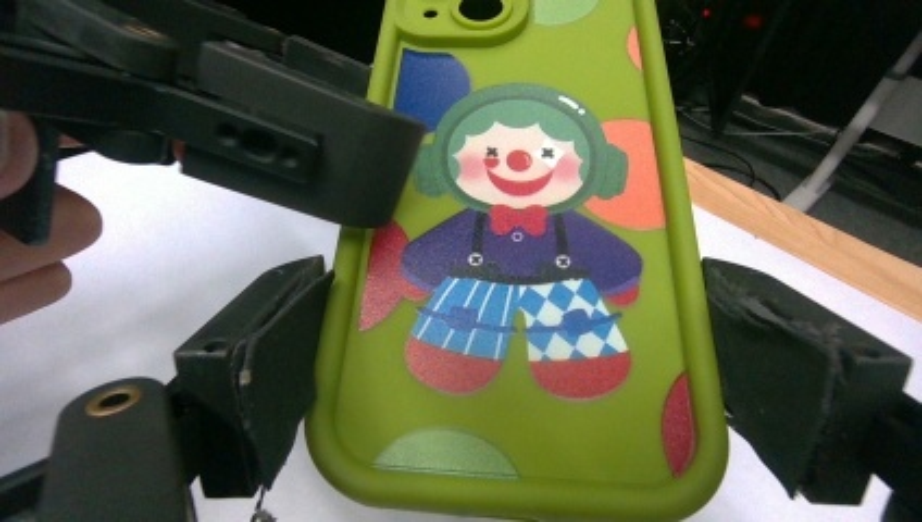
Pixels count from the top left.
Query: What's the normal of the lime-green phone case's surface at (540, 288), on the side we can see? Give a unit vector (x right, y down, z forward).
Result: x=-0.08, y=-0.40, z=-0.91
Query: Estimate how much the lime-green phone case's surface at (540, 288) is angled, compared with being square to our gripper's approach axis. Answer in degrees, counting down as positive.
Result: -42
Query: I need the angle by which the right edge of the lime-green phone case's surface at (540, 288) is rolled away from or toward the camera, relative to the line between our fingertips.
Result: Toward by 5 deg
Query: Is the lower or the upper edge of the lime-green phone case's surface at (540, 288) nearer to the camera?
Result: Lower
